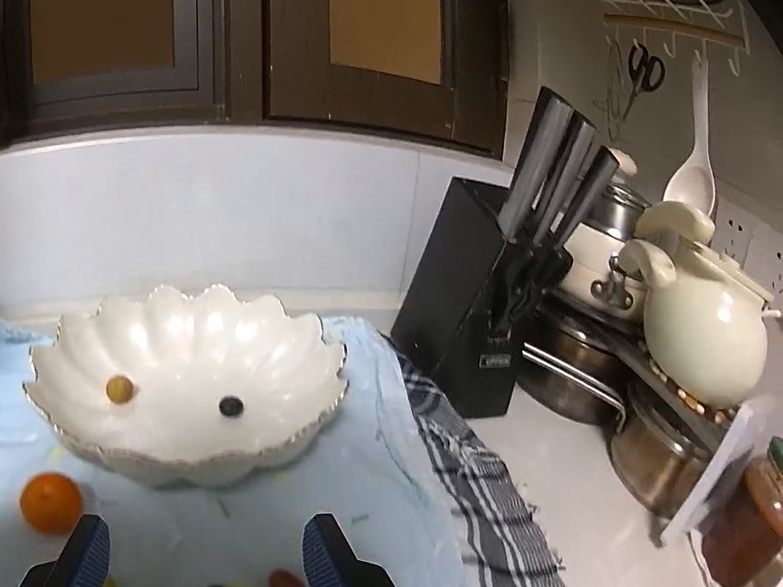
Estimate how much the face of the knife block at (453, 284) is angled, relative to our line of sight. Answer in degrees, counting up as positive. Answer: 3
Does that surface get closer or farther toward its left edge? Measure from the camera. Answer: Farther
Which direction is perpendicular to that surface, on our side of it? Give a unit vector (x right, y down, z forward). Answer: (-0.90, 0.00, -0.44)
